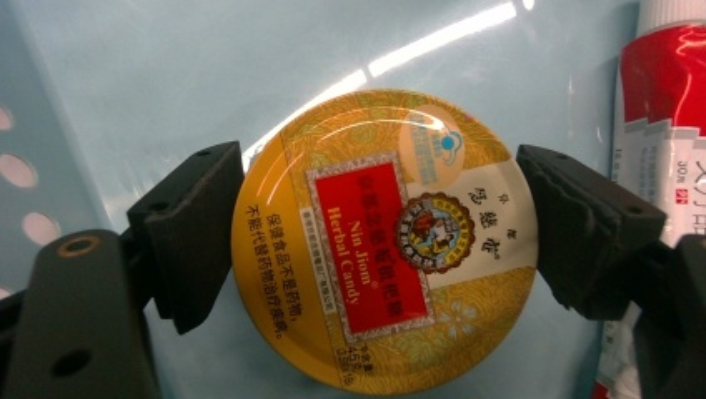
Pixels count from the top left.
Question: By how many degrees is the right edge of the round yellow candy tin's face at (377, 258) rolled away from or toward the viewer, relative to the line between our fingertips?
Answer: 2° away from the viewer

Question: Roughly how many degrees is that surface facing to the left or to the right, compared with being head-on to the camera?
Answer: 6° to the right

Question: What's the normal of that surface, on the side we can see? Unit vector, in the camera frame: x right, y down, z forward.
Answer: [0.04, 0.04, -1.00]

